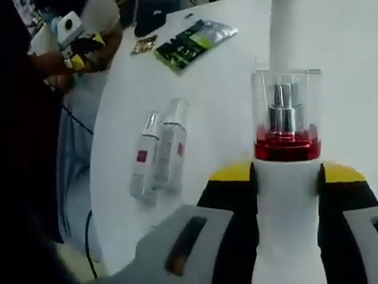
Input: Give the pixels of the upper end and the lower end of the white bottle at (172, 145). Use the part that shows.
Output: (180, 98) and (168, 192)
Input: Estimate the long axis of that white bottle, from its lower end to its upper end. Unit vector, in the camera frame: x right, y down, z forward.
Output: [0.12, -0.91, 0.40]
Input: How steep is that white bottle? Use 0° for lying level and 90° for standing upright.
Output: 1°.
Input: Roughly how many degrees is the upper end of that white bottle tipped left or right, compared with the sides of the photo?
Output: Right by 7°.
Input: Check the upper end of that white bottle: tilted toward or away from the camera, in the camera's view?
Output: Away from the camera.
